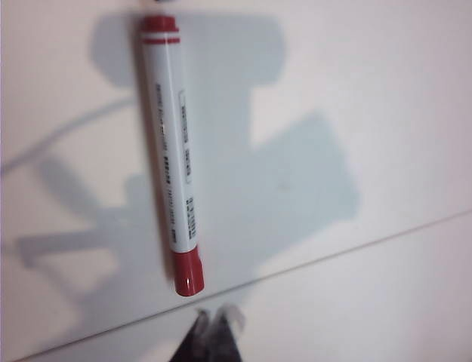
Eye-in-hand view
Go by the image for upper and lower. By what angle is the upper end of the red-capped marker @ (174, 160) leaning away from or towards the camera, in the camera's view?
28 deg towards
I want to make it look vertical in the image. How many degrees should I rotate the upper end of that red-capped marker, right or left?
turn it 6 deg right
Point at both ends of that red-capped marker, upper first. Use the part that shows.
(158, 15) and (189, 296)
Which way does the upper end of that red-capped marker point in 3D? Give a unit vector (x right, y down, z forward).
x=-0.02, y=-0.88, z=-0.47
